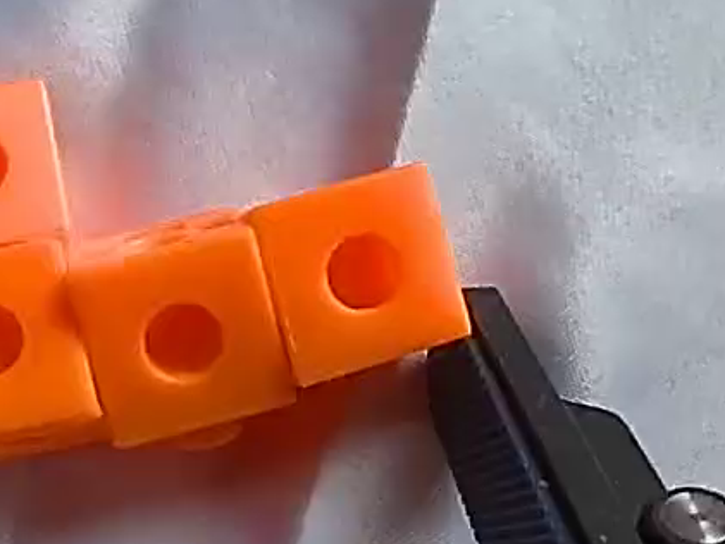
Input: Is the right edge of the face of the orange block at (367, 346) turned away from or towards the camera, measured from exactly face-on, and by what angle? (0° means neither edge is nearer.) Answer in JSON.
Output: {"direction": "away", "degrees": 13}
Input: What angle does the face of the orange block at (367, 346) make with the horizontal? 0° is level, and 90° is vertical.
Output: 12°
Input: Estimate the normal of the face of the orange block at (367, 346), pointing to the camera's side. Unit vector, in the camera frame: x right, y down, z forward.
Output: x=0.22, y=-0.07, z=-0.97
